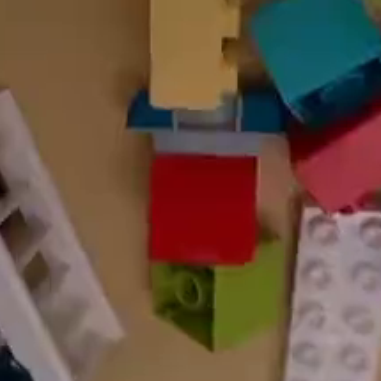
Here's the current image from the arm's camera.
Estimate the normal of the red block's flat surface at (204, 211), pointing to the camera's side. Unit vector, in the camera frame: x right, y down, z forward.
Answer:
x=-0.09, y=-0.11, z=-0.99
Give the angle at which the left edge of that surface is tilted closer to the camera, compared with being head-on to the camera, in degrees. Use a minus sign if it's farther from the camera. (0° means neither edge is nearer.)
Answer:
-4
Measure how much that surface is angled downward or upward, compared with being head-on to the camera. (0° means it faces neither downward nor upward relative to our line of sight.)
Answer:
5 degrees upward.
